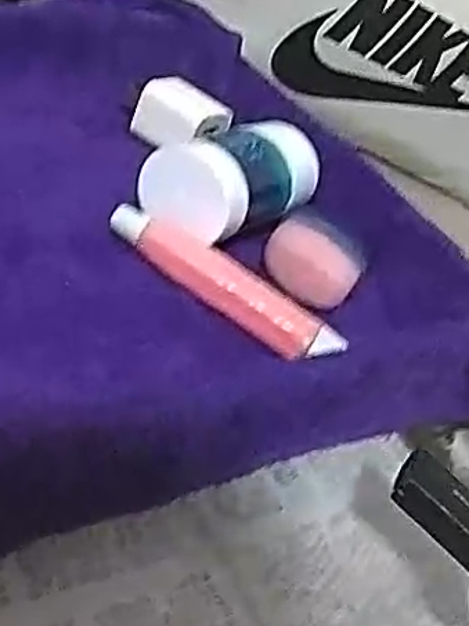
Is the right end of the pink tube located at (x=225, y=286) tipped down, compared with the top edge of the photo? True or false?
true

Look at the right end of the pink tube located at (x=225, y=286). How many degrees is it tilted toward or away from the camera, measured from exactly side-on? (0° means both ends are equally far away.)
toward by 6 degrees

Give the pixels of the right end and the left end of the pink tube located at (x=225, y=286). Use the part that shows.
(x=333, y=363) and (x=113, y=214)

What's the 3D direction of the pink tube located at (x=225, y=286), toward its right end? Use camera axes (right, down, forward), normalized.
x=0.83, y=0.55, z=-0.08

